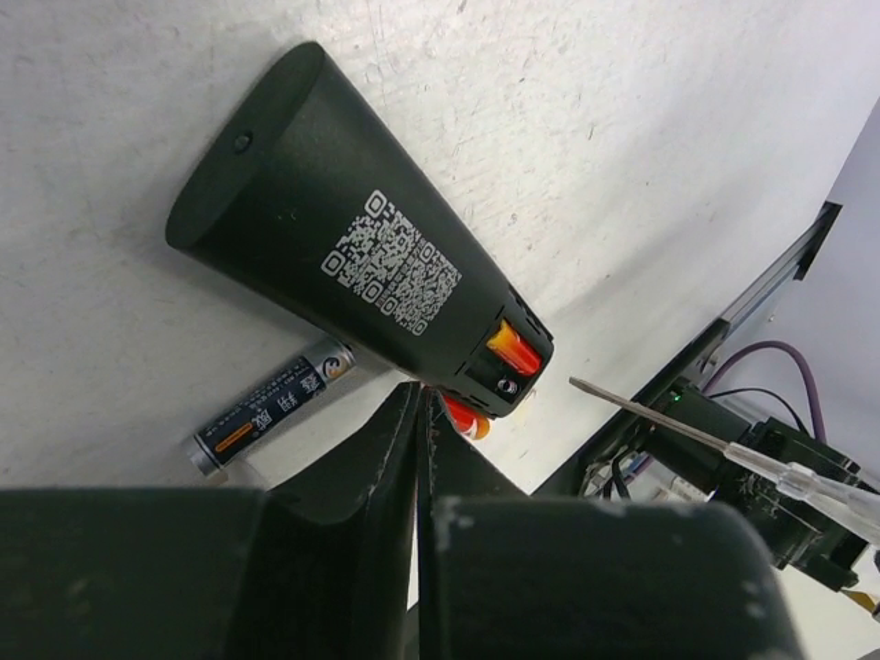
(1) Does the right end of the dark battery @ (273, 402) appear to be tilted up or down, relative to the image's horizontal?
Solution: up
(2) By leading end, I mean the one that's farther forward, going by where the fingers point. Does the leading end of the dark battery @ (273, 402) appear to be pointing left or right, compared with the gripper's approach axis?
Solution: right
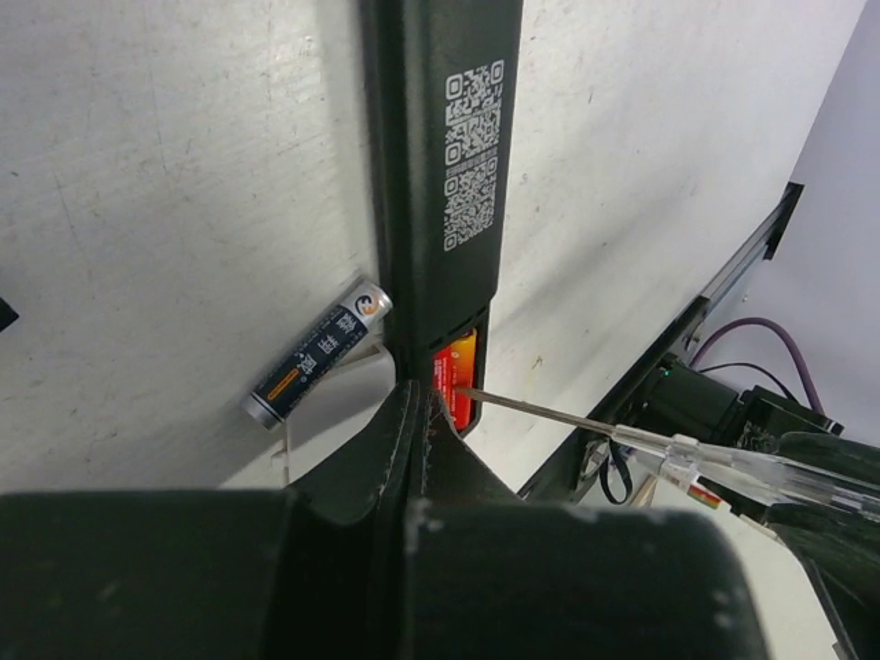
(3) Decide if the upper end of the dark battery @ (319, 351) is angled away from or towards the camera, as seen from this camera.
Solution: away
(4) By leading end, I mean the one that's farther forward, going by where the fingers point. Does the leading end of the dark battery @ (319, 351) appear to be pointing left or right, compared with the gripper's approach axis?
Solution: right
